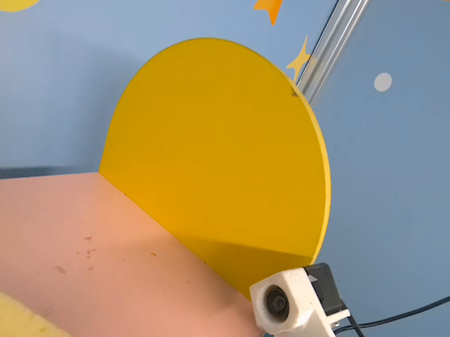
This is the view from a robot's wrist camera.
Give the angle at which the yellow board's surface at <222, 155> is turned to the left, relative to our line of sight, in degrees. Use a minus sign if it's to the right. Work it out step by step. Normal (right, down, forward): [-0.46, 0.04, -0.89]
Result: 28
